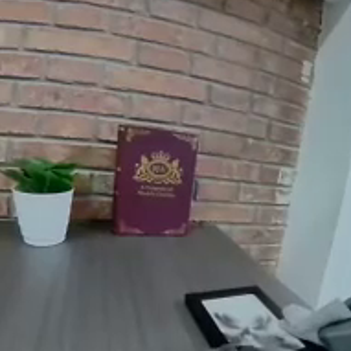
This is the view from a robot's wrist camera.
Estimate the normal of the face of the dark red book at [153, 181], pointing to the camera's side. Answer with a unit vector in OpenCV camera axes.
x=0.21, y=0.13, z=-0.97

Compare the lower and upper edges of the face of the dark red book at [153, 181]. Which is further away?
lower

